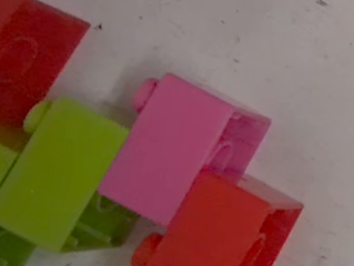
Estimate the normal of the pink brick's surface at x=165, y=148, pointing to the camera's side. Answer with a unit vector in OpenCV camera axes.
(-0.39, -0.11, -0.91)
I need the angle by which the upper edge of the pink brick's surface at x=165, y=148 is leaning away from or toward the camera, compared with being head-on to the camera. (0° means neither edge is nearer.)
6 degrees away
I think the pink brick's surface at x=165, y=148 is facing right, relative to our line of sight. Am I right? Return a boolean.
false
